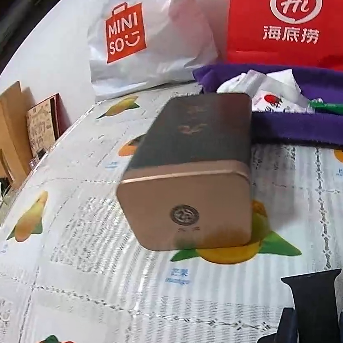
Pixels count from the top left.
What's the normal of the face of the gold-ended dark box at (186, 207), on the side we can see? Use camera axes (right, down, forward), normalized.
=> [-0.20, 0.57, -0.80]
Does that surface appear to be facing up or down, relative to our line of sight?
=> Down.
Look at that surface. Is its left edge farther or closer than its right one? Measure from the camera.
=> Farther.
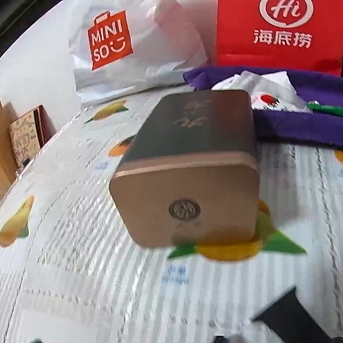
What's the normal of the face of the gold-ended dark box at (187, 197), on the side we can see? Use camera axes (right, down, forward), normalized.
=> [-0.16, 0.55, -0.82]
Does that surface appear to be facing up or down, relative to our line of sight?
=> Down.
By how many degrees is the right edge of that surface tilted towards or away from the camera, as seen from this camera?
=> Towards by 8 deg.
